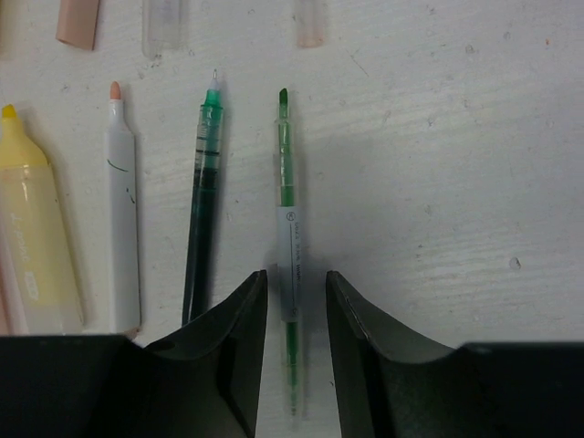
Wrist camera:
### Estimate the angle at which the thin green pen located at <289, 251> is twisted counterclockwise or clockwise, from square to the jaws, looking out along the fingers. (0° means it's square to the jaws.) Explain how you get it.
Ends: upper <284, 88>; lower <295, 423>
Axis, lower to upper (right, down, forward): (-0.03, -0.99, -0.13)
Fingers: (0.01, -0.76, 0.65)
Result: 2° counterclockwise.

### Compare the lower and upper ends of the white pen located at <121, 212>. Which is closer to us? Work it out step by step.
Ends: upper <117, 82>; lower <126, 338>
Axis, lower to upper (right, down, forward): (0.04, -0.99, -0.15)
Result: Upper.

